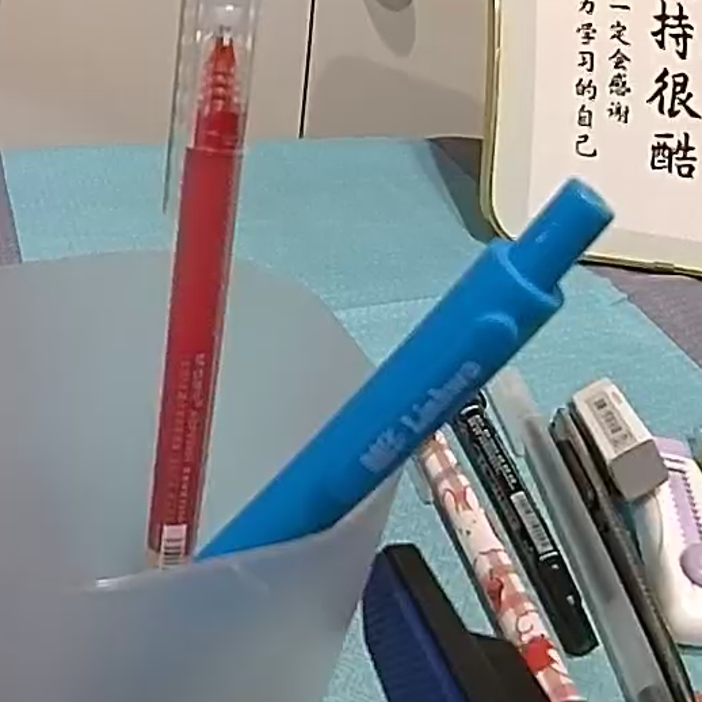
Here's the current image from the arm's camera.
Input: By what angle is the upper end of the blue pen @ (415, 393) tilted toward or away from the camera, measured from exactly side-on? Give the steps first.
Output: Ends: upper (598, 194); lower (220, 581)
Axis, lower to upper (right, down, forward): x=0.59, y=-0.66, z=-0.47
Result: toward by 31°
